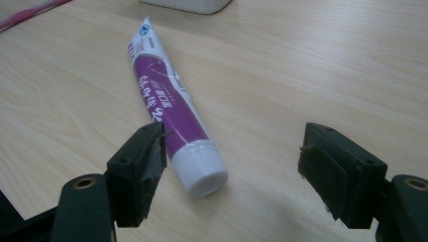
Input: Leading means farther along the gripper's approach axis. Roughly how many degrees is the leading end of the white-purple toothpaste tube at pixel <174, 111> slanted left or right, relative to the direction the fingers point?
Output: 27 degrees left
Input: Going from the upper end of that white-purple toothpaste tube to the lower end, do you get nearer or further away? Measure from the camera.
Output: nearer
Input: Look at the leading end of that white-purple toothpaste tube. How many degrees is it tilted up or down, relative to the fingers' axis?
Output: 30 degrees up
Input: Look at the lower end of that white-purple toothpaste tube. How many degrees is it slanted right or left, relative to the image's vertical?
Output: 25 degrees right
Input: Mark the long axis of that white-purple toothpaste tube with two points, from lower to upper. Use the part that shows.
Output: <211, 192> and <134, 22>
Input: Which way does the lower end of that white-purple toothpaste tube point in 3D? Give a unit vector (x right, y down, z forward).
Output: x=0.41, y=0.68, z=-0.61
